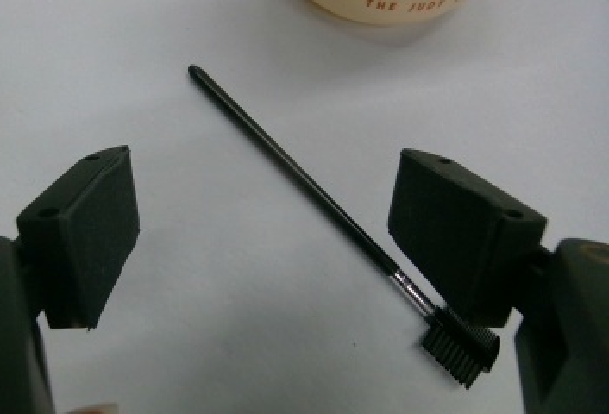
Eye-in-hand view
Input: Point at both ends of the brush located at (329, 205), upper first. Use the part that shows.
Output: (191, 65) and (490, 370)
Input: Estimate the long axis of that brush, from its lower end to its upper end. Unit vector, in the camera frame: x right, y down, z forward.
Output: [-0.69, -0.72, -0.02]
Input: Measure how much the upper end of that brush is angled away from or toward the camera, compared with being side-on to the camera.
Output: 4° toward the camera
